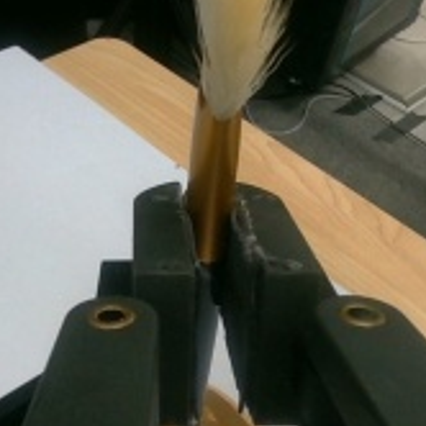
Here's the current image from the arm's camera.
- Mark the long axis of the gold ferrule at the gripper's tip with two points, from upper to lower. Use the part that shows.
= (220, 94) and (205, 263)
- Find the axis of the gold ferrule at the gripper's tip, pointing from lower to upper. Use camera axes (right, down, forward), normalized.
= (0.08, -0.90, -0.42)
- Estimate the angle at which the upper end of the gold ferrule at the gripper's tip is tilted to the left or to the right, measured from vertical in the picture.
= Right by 5°.
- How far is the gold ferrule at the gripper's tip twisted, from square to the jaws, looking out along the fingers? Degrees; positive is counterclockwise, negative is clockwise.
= -2
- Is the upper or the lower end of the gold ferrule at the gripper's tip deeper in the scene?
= Lower.
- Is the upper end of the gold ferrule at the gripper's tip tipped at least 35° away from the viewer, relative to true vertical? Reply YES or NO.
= NO
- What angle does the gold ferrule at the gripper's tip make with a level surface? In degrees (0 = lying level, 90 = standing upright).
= 68°.
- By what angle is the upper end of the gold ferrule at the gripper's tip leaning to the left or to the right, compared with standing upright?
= Left by 6°.
